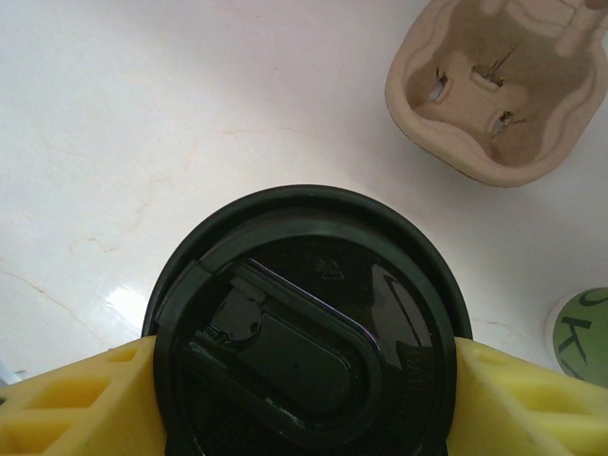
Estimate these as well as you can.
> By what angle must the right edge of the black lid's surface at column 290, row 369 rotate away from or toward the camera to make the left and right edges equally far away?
turn it away from the camera by 2 degrees
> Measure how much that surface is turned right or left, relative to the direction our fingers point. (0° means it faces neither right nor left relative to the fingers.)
right by 1 degree
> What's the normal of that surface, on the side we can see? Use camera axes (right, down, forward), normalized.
[0.01, -0.12, -0.99]
